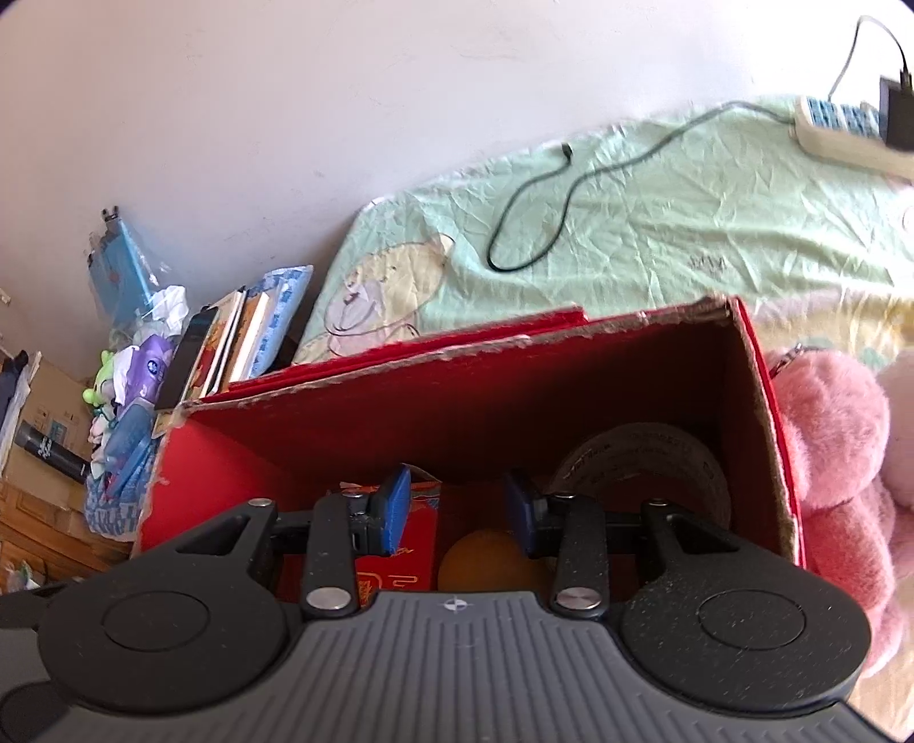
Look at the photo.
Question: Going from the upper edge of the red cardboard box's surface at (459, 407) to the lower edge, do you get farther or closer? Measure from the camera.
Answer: farther

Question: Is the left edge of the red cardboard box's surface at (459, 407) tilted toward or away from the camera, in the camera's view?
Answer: away

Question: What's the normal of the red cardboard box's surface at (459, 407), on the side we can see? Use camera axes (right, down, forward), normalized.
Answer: x=-0.10, y=0.83, z=-0.55

